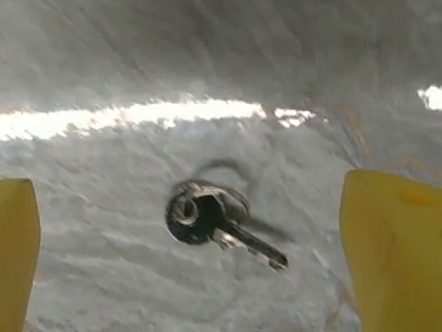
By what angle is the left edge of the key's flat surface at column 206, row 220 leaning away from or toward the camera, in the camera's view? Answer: away from the camera by 4°
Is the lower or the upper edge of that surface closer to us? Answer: the upper edge
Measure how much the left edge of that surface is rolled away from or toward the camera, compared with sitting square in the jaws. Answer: away from the camera by 5°
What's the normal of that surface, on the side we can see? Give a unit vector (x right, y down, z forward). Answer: (-0.03, 0.40, -0.92)
